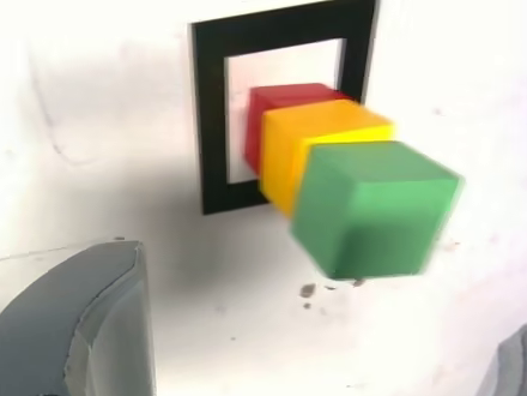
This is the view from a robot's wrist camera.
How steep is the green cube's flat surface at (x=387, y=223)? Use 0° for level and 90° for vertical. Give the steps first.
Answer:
Normal (right, down, forward): (0.32, 0.42, -0.85)
Up: (0.36, 0.43, -0.83)
Result: 2 degrees.
